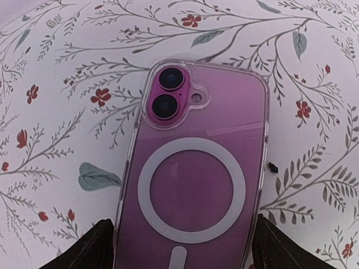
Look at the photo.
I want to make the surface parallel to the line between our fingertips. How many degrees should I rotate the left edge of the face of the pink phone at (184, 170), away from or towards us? Turn it towards us by 2 deg.
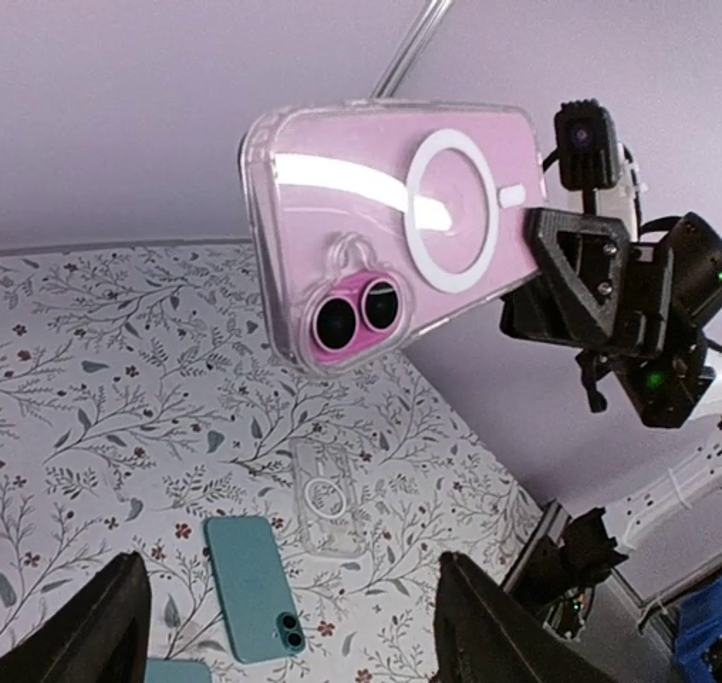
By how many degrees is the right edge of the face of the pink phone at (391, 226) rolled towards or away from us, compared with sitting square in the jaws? Away by 34 deg.
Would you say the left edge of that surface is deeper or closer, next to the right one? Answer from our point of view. Closer.
